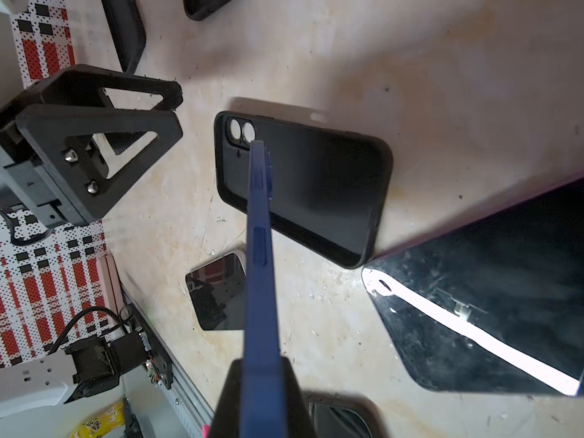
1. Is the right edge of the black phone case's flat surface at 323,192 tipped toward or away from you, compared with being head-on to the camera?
toward me
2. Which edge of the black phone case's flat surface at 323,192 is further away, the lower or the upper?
the lower edge
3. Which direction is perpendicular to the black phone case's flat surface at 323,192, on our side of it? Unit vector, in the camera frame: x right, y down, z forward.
x=-0.68, y=0.23, z=-0.70
